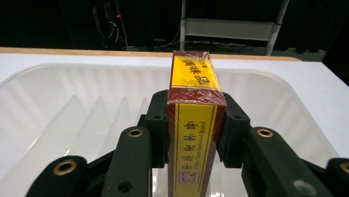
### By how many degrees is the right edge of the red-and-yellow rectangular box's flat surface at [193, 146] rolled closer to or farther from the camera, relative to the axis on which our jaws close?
0°

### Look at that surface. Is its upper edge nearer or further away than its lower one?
nearer

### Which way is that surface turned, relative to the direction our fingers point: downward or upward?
downward

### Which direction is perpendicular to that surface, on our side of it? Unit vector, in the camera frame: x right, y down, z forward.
x=0.01, y=0.52, z=-0.86

